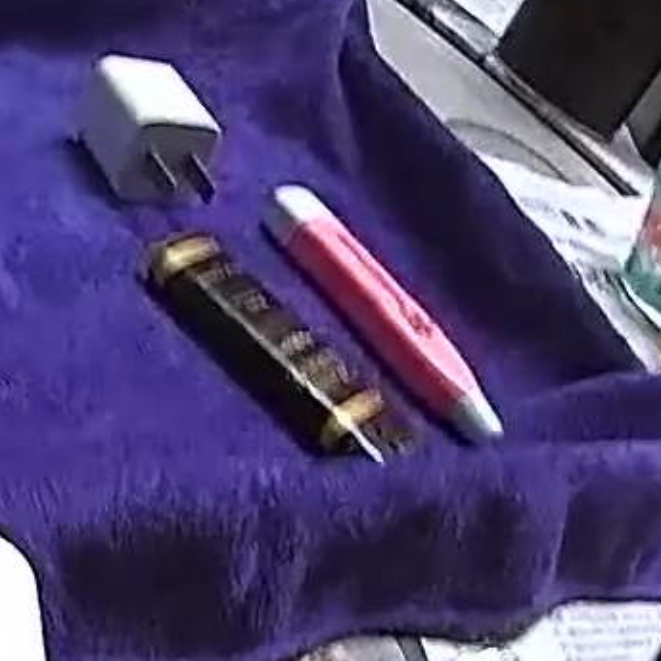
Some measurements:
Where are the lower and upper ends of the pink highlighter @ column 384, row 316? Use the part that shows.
column 492, row 443 and column 271, row 194
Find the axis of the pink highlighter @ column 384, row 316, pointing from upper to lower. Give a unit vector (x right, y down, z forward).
x=0.62, y=0.70, z=-0.35
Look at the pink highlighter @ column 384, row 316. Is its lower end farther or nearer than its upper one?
nearer
